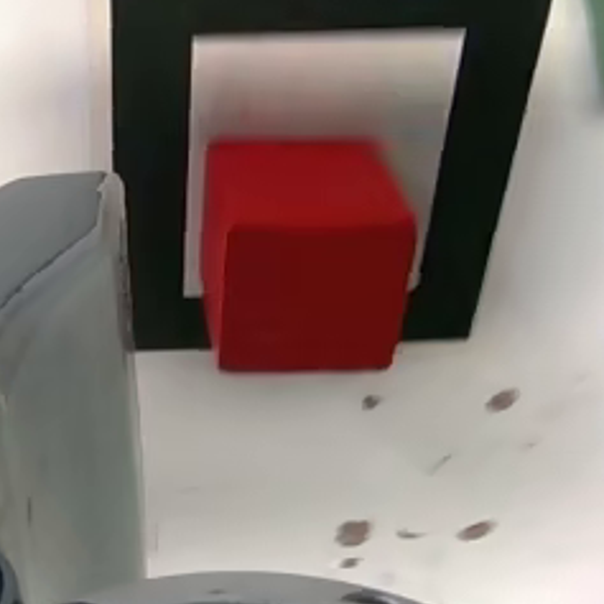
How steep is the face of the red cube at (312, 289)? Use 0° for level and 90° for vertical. 1 degree
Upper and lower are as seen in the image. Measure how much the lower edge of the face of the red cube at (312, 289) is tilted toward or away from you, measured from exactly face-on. 37 degrees away
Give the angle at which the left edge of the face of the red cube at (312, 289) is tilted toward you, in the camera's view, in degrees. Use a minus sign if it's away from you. 13
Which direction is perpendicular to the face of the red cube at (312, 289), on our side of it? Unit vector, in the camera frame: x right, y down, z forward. (0.18, 0.60, -0.78)
